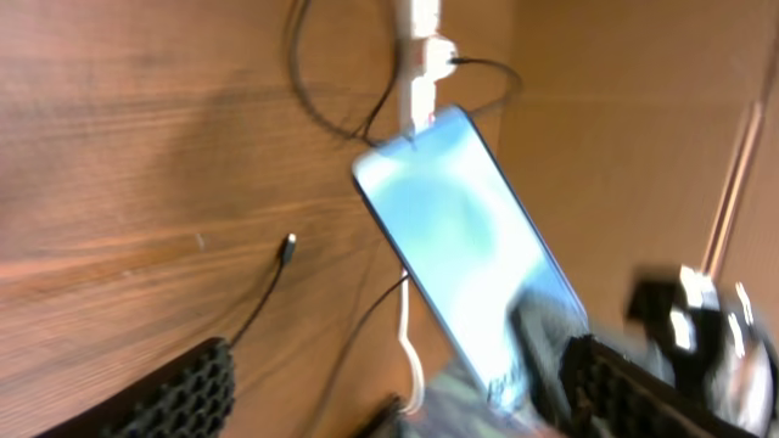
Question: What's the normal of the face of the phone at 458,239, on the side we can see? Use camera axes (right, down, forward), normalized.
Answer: [0.20, -0.04, -0.98]

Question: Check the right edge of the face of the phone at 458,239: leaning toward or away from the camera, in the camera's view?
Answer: Away from the camera

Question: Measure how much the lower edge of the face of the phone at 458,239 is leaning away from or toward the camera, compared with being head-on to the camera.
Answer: 0°

